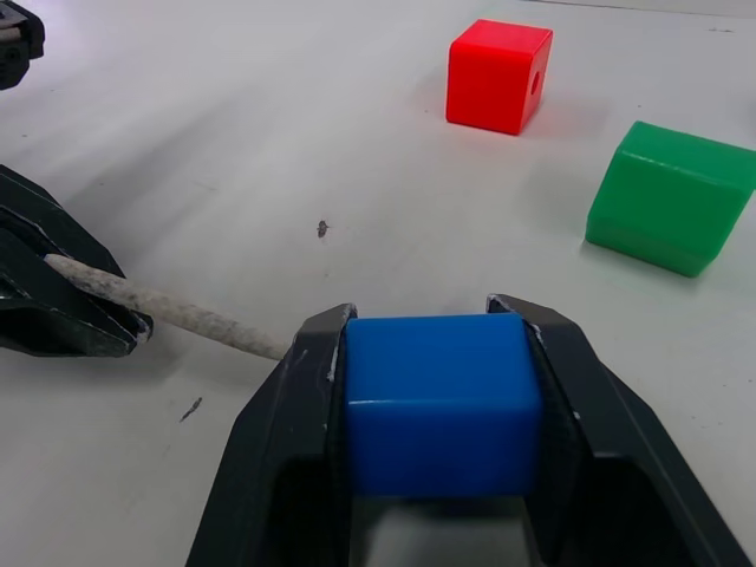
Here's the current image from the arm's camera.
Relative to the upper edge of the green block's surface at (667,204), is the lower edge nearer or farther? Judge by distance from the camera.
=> farther
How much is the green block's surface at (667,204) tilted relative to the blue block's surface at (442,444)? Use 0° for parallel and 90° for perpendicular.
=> 30 degrees
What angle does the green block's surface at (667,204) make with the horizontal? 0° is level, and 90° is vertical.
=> 76 degrees
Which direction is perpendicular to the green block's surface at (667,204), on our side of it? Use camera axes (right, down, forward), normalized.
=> [-0.55, 0.42, -0.72]
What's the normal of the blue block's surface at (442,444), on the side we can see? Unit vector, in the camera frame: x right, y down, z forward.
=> [-0.06, 0.49, -0.87]
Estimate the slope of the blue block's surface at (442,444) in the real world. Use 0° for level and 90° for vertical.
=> 75 degrees
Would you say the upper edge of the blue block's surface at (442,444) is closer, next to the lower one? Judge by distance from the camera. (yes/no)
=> yes
